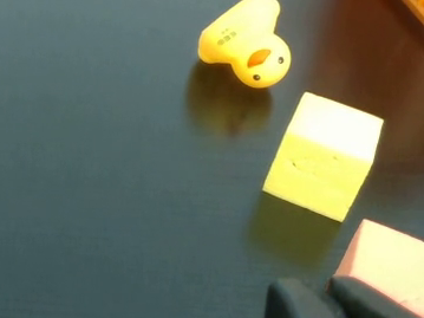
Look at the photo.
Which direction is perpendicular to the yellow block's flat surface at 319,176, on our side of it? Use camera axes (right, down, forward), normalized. x=-0.28, y=0.53, z=-0.80
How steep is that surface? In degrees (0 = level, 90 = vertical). 89 degrees
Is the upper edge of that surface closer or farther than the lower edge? Closer
